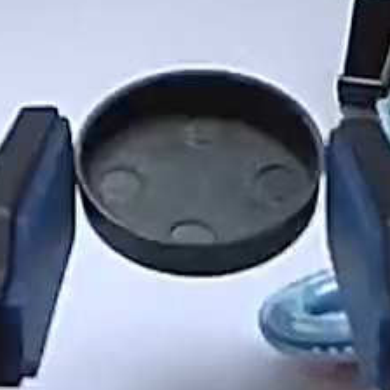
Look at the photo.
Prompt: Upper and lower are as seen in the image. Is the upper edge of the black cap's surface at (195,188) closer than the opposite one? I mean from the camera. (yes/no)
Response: No

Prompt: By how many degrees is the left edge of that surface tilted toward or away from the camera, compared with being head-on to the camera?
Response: 0°

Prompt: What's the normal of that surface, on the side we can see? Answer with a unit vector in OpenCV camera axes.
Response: (0.00, -0.67, -0.74)

